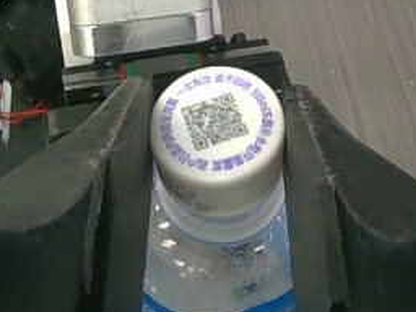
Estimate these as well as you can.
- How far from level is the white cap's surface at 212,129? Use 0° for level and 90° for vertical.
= 2 degrees
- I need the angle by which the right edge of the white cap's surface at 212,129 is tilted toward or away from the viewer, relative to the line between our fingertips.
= toward by 2 degrees
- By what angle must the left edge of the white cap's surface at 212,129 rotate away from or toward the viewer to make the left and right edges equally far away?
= turn it toward the viewer by 4 degrees
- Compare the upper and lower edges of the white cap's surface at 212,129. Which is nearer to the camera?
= lower
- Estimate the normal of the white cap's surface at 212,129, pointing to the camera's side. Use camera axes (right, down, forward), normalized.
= x=-0.07, y=-0.39, z=-0.92
